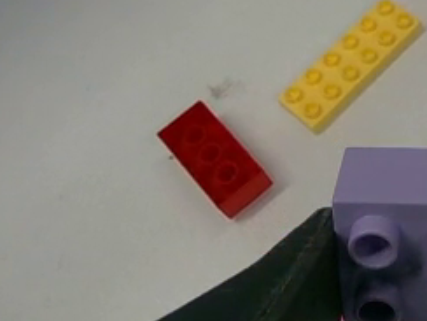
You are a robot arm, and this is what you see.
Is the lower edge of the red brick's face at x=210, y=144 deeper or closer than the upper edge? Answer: Closer.
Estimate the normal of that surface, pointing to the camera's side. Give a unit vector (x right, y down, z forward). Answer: [-0.32, -0.37, -0.87]
